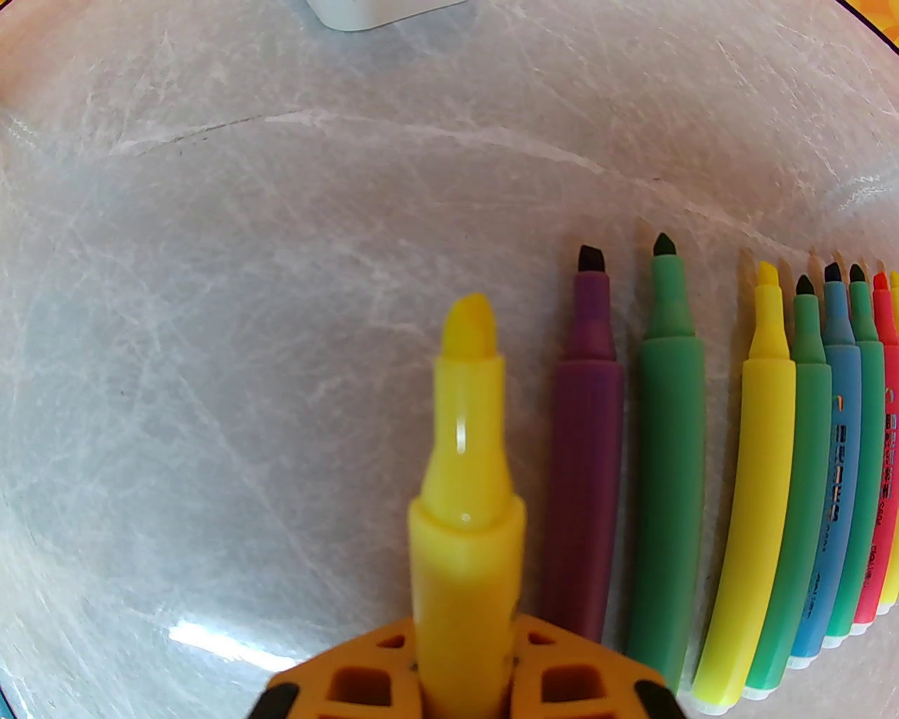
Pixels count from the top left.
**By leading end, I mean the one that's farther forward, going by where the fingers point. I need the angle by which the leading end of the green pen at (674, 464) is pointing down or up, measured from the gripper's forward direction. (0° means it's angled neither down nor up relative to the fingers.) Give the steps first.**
Ends: upper (660, 234); lower (649, 690)
Axis, lower to upper (right, down, forward): x=0.00, y=-0.99, z=0.13
Fingers: x=0.01, y=-0.41, z=0.91
Result: 58 degrees up

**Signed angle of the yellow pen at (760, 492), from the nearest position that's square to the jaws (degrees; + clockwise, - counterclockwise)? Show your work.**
Ends: upper (761, 262); lower (706, 714)
Axis, lower to upper (right, down, forward): x=0.09, y=-0.99, z=0.13
Fingers: x=0.01, y=-0.41, z=0.91
Result: 6

